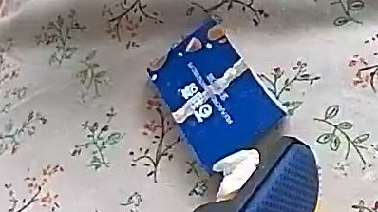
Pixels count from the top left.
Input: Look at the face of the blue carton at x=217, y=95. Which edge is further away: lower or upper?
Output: Upper.
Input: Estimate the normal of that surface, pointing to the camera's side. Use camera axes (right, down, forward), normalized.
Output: [-0.43, -0.51, -0.74]
